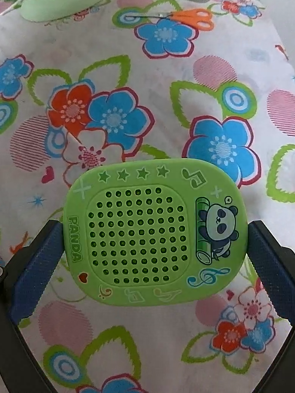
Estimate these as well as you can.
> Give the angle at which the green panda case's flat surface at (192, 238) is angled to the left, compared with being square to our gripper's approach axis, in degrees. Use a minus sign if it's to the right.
1
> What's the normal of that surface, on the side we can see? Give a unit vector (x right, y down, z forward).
(-0.05, -0.05, -1.00)
